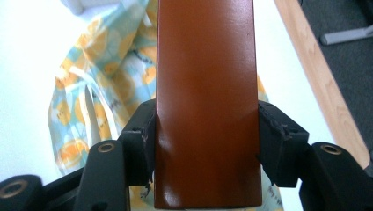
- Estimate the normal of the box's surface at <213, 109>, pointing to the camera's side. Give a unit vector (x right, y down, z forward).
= x=0.02, y=-0.13, z=-0.99
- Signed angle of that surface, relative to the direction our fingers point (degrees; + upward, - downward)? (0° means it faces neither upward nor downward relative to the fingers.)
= 26
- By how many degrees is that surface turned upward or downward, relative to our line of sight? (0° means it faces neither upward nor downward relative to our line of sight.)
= 7 degrees up
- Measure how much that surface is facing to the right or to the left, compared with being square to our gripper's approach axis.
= 1 degree right
